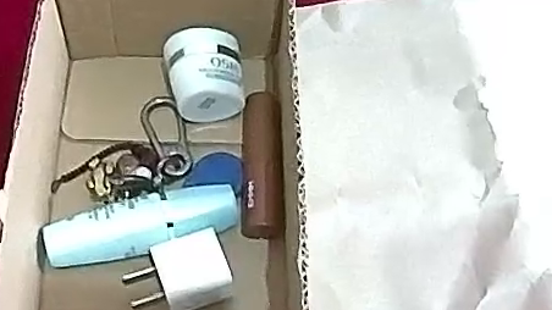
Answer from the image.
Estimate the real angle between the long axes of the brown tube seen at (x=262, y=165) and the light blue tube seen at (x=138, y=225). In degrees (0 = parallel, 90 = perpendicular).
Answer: 72°
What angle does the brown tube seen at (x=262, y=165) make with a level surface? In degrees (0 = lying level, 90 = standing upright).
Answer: 1°
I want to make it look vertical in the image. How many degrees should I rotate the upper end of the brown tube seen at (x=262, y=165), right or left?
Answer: Turn it 2° right
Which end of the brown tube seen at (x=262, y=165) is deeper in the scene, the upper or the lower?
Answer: Upper
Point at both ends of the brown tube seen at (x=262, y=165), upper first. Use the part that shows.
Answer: (x=259, y=92) and (x=264, y=239)
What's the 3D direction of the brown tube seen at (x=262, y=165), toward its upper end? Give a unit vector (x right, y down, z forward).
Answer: (-0.04, -0.85, 0.52)
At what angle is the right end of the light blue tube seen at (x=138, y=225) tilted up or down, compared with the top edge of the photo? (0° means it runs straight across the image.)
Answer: 16° up
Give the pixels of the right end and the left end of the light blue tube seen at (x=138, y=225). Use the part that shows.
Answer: (x=238, y=196) and (x=38, y=253)
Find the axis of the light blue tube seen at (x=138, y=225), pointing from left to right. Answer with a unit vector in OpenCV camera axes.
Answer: (0.94, -0.27, 0.21)
